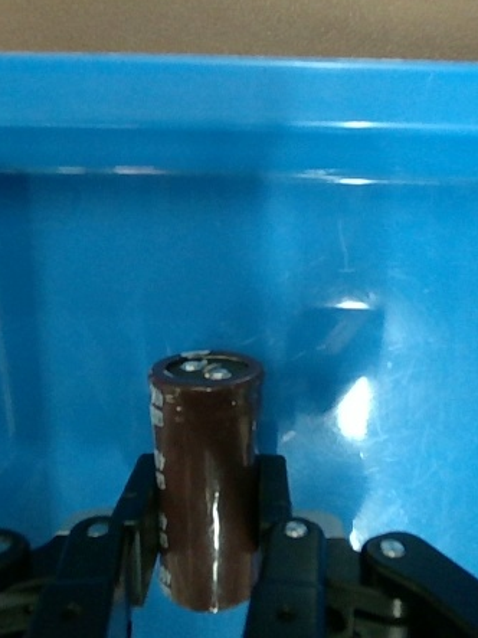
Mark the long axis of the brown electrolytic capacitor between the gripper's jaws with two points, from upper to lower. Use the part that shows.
(200, 351) and (210, 611)
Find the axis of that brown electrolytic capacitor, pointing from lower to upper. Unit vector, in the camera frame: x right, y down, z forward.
[-0.03, -0.99, -0.17]
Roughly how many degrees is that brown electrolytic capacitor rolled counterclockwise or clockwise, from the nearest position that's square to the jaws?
1° CCW
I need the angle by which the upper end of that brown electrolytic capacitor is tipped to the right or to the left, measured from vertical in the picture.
2° left
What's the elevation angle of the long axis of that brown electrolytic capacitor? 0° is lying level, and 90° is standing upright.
5°
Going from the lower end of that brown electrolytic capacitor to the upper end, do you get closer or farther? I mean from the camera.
closer
